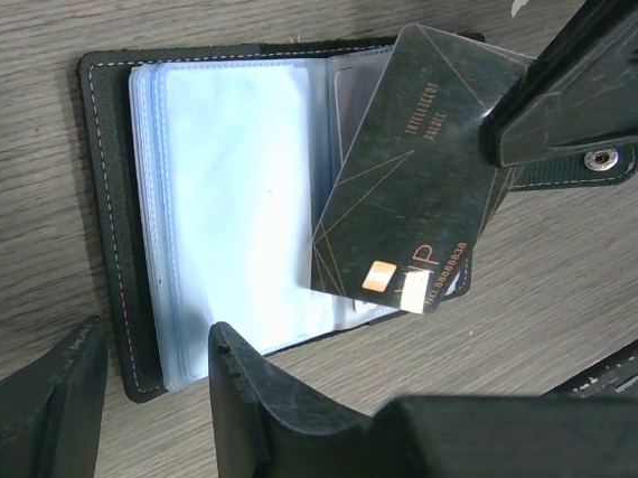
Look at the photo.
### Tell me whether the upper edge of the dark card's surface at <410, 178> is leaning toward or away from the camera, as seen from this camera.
Toward.

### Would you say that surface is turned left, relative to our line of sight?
No.

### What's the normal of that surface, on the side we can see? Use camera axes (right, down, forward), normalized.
(0.18, 0.38, -0.91)

